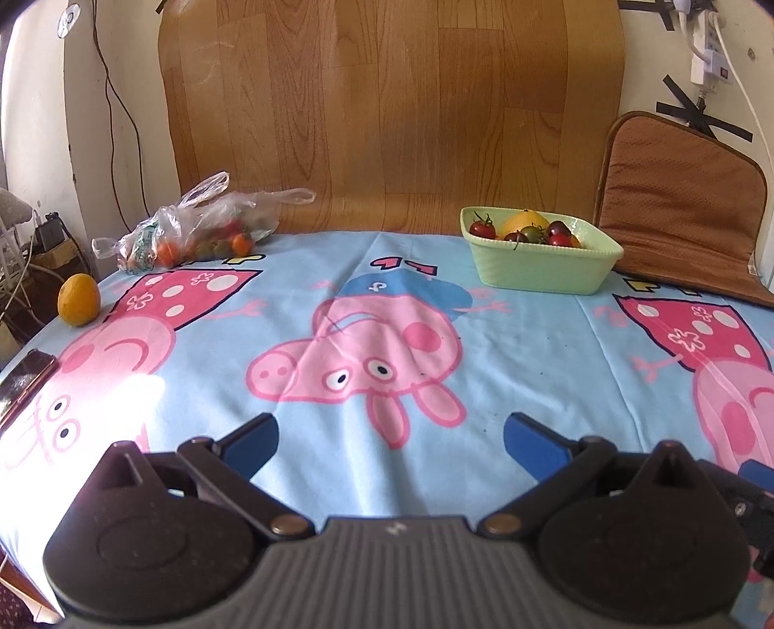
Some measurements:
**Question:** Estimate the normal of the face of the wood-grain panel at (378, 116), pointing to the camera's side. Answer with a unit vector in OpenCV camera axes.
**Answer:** (-0.21, 0.57, -0.79)

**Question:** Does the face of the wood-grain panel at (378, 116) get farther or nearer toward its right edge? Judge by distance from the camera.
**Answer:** nearer

